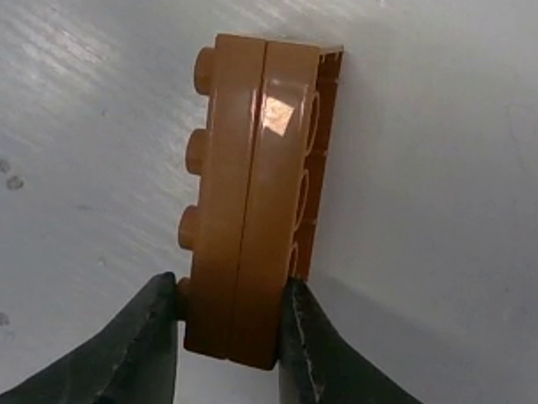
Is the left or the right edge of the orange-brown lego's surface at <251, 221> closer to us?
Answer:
Right.
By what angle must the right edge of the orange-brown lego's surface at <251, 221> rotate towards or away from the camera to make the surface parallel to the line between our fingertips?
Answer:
Turn it away from the camera by 12°.
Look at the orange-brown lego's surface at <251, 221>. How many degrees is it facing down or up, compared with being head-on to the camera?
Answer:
Down by 12°.
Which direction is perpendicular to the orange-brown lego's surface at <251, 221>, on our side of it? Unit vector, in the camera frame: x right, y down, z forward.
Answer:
x=-0.20, y=0.17, z=-0.97
